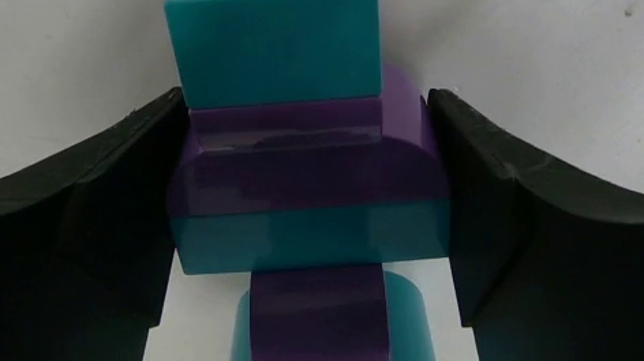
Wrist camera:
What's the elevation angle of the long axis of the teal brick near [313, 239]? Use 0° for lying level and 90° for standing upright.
1 deg
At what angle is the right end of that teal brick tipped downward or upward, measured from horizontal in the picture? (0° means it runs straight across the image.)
up by 4 deg
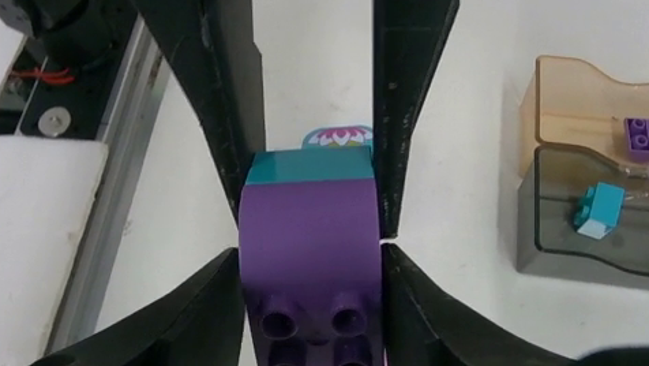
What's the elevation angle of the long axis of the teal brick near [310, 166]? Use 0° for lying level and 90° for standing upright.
3 deg
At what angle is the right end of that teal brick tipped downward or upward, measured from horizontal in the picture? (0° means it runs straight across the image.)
up by 1 deg
